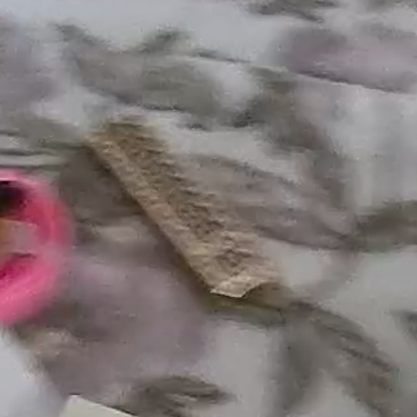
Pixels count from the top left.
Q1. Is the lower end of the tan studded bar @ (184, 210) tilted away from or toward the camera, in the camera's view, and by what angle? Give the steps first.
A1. Ends: lower (263, 300); upper (105, 121)
Axis, upper to lower (right, down, forward): [0.59, 0.66, -0.46]
Result: toward by 29°

